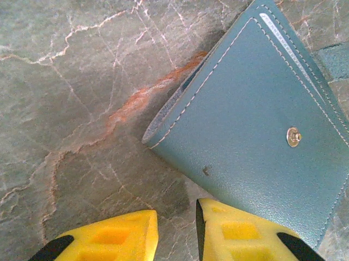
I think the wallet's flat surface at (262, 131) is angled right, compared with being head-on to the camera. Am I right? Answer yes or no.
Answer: yes
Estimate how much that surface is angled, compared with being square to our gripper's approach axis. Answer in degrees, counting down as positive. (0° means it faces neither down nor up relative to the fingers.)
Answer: -22
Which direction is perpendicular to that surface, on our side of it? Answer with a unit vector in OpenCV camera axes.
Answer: (0.41, 0.05, -0.91)
